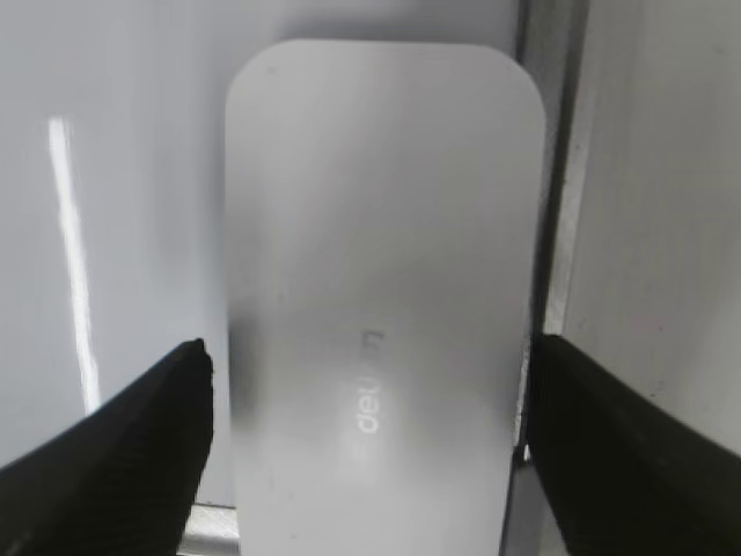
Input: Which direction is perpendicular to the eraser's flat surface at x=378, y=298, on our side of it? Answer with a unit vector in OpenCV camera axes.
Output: x=-0.08, y=0.26, z=-0.96
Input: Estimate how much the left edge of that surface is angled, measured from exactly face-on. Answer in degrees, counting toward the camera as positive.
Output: -4
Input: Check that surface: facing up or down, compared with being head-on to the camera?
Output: down
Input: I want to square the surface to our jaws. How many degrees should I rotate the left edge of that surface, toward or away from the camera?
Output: turn it 6° toward the camera
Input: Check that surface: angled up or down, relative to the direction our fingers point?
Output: up
